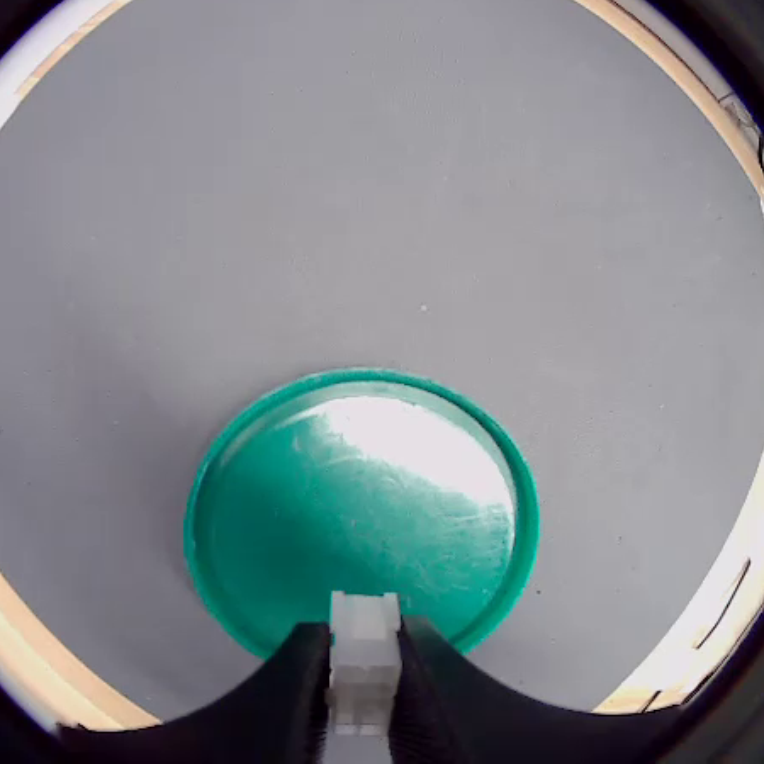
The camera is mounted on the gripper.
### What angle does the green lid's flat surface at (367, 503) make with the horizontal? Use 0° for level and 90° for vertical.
1°.

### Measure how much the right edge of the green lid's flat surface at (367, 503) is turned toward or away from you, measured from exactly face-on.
Away by 4°.

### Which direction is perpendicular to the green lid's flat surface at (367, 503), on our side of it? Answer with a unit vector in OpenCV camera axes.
x=0.09, y=-0.03, z=-1.00

